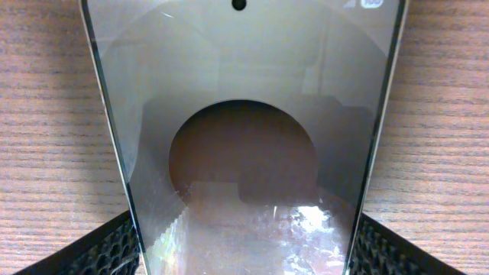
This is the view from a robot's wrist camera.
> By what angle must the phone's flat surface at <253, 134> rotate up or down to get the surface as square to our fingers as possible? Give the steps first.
Normal (right, down, forward): x=-0.02, y=0.37, z=-0.93
Fingers: x=0.01, y=-0.44, z=0.90
Result: Turn it 4 degrees down.
